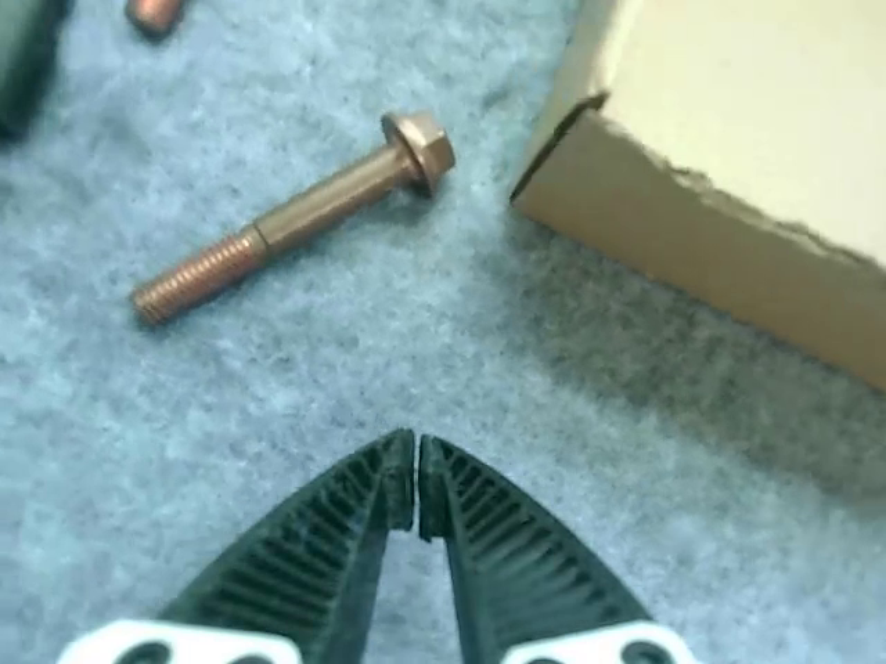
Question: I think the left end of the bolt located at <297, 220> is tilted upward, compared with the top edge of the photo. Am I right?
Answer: no

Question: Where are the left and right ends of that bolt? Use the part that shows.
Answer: <138, 314> and <445, 132>

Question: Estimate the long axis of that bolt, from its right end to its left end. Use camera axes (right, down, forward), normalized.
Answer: x=-0.83, y=0.54, z=-0.11

